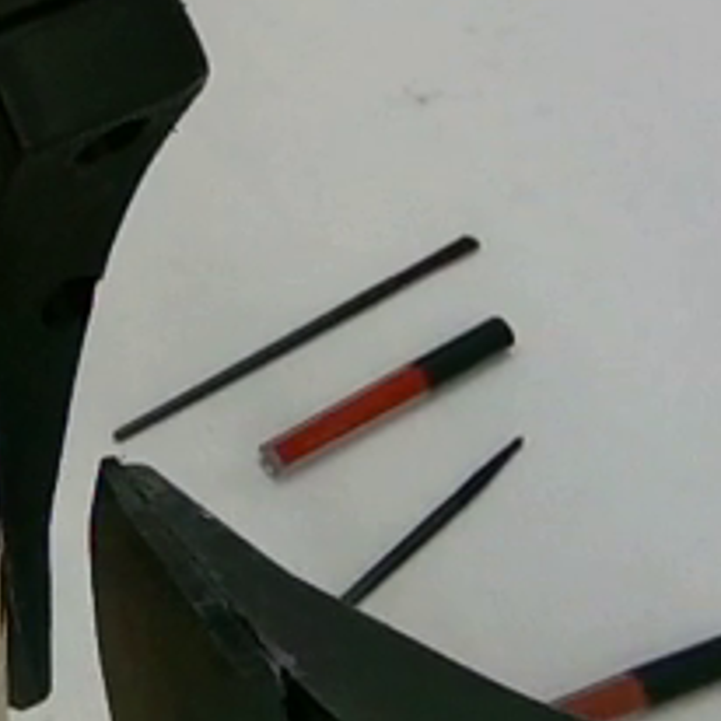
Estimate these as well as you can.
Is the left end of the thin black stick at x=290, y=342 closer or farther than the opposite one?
Closer
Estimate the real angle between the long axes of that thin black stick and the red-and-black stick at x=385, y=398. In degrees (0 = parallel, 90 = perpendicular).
2 deg
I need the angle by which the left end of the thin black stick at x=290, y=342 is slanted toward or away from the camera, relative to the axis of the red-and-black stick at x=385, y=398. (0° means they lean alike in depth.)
2 deg toward
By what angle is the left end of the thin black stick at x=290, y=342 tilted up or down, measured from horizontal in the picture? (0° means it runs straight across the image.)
29 deg down
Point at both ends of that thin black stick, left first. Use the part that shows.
x=115, y=438 and x=475, y=239
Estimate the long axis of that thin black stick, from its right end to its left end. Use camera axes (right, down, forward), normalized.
(-0.80, 0.47, -0.37)
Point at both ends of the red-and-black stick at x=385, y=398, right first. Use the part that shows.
x=510, y=328 and x=264, y=465
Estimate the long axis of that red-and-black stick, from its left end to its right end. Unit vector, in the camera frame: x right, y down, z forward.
(0.81, -0.48, 0.35)
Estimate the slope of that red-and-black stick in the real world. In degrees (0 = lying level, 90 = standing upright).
2 deg
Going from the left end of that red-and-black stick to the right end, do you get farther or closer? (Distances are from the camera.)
Farther
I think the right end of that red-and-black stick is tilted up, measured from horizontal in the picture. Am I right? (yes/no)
Yes
